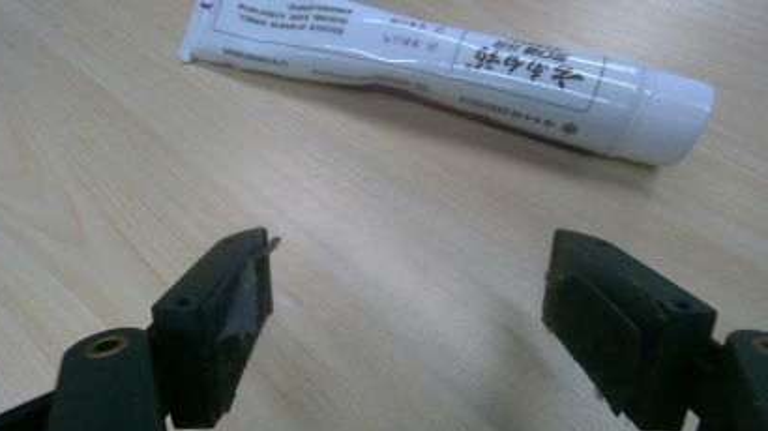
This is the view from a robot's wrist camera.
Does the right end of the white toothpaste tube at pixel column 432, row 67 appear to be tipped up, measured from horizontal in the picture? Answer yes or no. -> No
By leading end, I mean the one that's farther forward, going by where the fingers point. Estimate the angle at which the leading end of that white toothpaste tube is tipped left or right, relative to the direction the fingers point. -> 67° left
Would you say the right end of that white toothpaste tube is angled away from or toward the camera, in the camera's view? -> Toward
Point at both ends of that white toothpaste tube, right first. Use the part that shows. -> column 707, row 118 and column 181, row 21
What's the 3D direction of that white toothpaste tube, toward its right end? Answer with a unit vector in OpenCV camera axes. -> [0.92, 0.29, -0.28]
